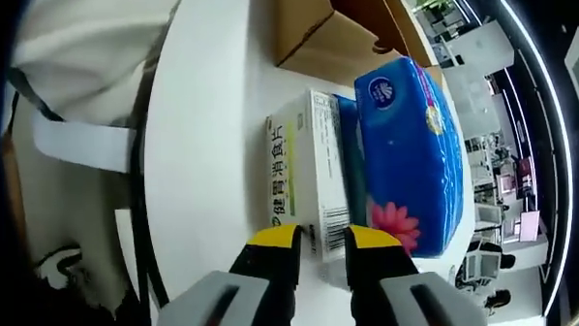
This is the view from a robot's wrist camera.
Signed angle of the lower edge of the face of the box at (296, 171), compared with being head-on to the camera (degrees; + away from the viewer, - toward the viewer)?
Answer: -3
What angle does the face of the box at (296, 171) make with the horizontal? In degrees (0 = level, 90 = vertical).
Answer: 86 degrees
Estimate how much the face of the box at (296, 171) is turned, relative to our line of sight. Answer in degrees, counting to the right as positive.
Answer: -52
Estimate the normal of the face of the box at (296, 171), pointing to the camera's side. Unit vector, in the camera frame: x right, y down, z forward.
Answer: [-0.81, -0.06, -0.58]
